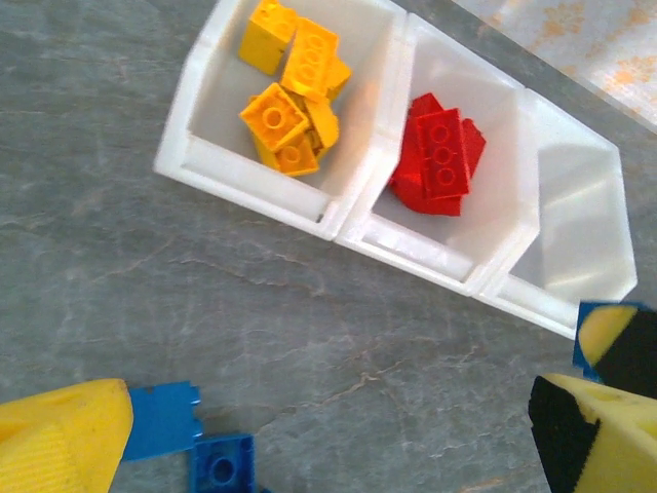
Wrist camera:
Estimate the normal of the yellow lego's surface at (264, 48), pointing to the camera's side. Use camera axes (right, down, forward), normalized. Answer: (-0.19, 0.87, -0.45)
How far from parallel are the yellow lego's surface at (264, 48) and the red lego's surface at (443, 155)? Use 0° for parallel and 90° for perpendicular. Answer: 57°
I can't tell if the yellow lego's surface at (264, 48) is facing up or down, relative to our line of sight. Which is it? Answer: down
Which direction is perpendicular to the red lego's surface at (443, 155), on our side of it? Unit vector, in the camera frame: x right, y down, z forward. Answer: (-0.45, 0.06, -0.89)
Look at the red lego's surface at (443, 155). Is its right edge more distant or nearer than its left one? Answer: nearer
